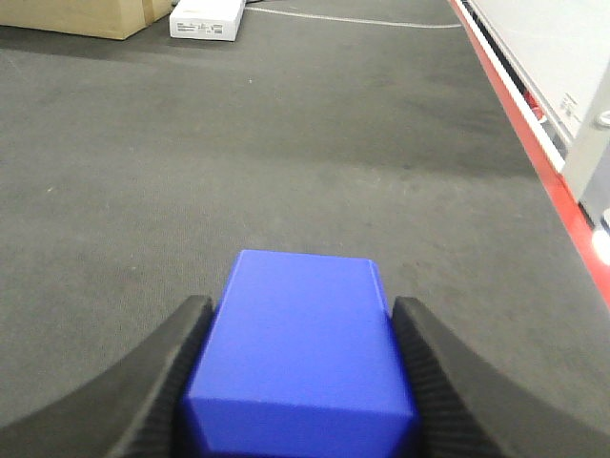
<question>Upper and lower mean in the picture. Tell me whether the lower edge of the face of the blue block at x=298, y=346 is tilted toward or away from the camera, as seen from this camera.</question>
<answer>toward the camera</answer>
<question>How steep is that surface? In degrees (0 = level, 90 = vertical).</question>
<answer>16 degrees</answer>
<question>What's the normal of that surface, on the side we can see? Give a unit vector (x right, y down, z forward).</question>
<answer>x=0.08, y=-0.92, z=-0.39</answer>
